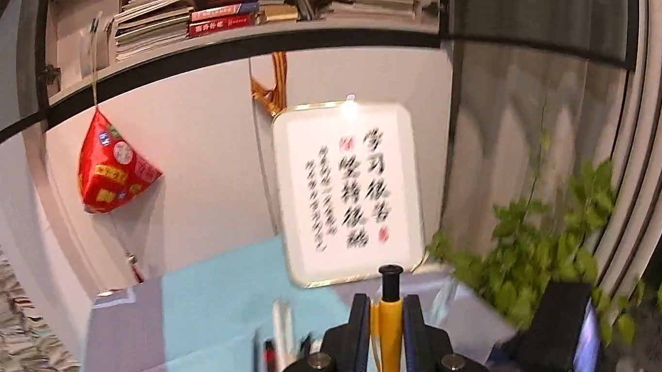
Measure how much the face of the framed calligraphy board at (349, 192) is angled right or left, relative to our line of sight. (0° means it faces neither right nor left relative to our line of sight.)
right by 6 degrees
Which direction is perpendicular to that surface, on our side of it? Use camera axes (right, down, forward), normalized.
[0.05, -0.01, -1.00]
